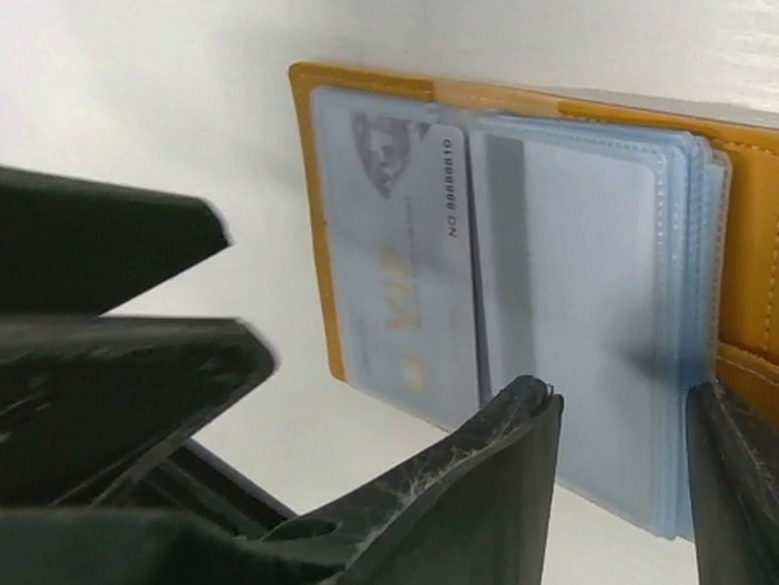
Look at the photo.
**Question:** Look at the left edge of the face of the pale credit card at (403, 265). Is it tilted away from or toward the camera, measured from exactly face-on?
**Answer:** away

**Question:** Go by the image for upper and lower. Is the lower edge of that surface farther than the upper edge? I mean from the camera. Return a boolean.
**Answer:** true

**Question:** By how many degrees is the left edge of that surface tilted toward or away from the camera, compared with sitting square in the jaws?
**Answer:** 35 deg away

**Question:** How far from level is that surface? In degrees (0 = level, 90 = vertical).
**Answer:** 2 deg

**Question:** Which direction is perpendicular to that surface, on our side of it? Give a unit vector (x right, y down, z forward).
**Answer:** (-0.78, 0.31, -0.54)

